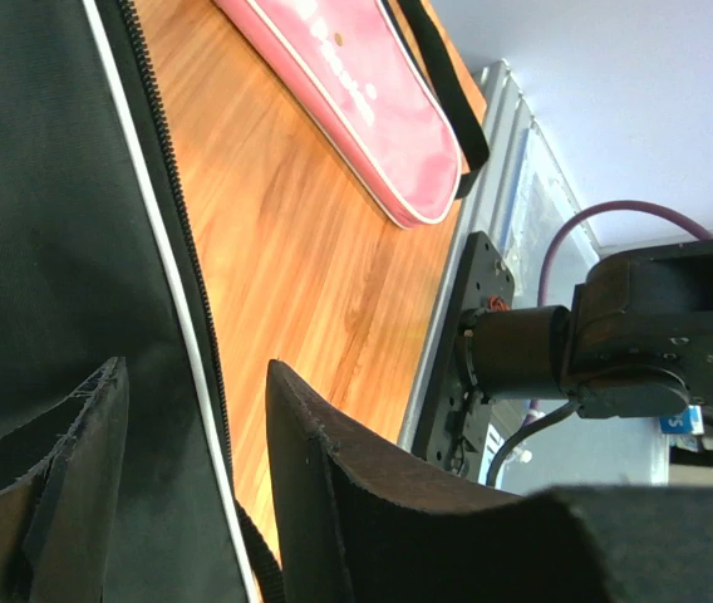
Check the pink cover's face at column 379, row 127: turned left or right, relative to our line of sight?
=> right
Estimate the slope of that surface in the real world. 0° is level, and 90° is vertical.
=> 3 deg
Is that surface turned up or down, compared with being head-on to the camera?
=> up
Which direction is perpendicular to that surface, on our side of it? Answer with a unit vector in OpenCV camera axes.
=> [0.80, -0.16, -0.58]
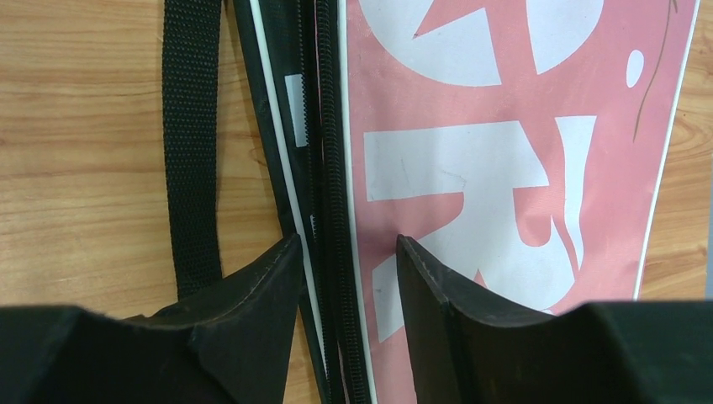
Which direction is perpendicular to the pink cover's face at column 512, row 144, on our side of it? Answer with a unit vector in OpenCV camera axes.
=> [0.34, 0.15, -0.93]
